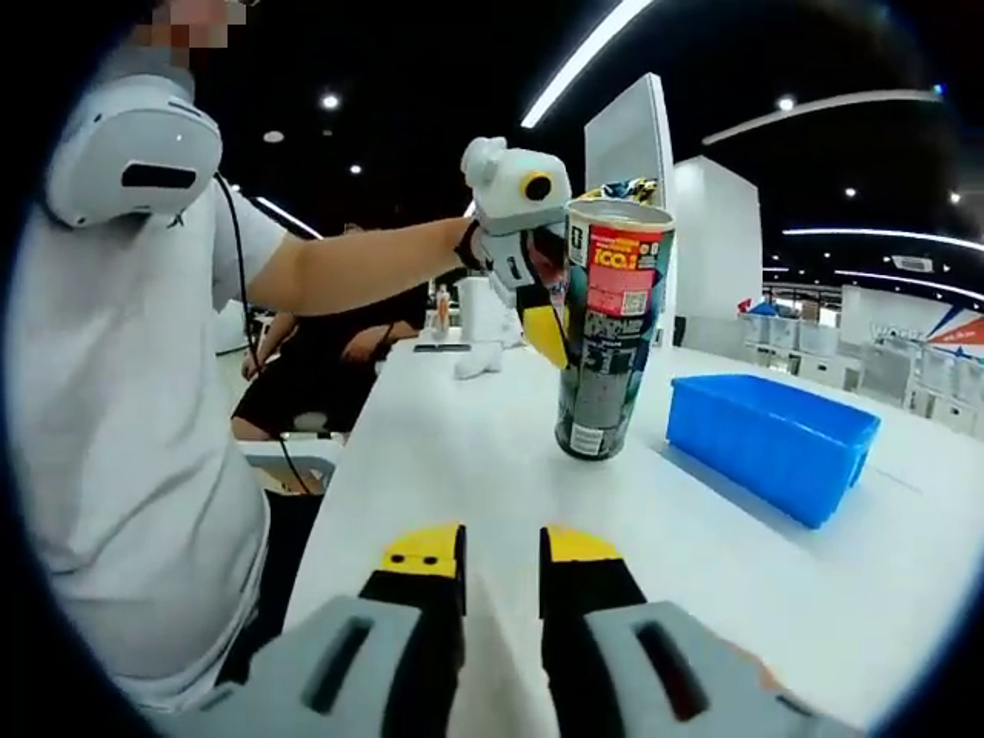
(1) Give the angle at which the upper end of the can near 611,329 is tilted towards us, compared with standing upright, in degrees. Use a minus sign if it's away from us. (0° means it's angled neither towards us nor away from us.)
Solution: 28
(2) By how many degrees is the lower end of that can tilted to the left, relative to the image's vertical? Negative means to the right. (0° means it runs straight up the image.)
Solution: 9
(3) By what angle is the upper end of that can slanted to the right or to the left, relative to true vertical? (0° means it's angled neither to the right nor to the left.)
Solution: 5 deg to the right
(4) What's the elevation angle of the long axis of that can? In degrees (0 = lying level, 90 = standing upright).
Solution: 61 deg
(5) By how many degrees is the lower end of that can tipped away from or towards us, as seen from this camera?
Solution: 39 deg away from us
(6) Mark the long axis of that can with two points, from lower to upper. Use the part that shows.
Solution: 585,459 and 626,199
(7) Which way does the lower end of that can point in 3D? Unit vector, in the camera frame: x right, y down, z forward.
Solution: (0.08, 0.76, 0.64)
